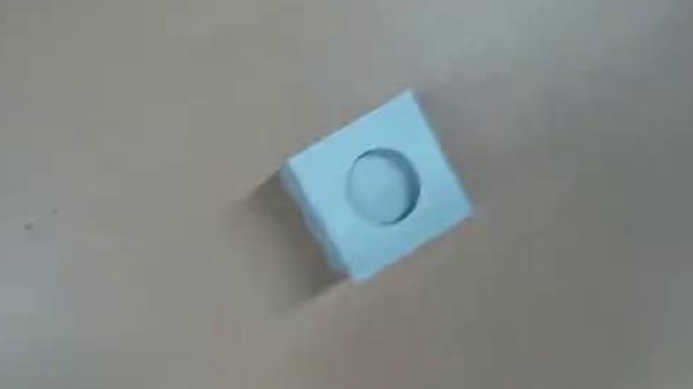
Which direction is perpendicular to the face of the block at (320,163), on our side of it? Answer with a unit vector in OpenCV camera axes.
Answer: (0.17, -0.03, -0.98)
